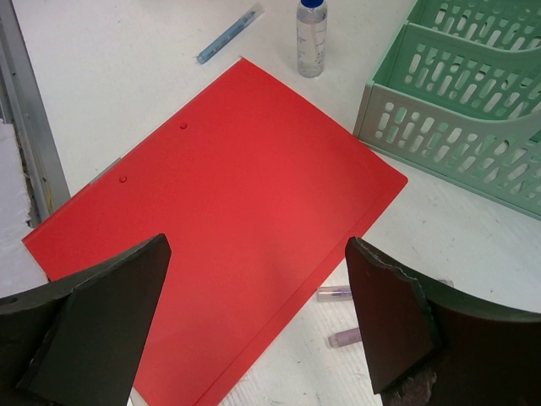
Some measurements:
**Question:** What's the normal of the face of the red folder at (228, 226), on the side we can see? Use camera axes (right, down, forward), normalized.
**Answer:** [-0.04, -0.36, -0.93]

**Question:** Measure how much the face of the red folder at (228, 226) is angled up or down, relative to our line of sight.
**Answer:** Up by 17°

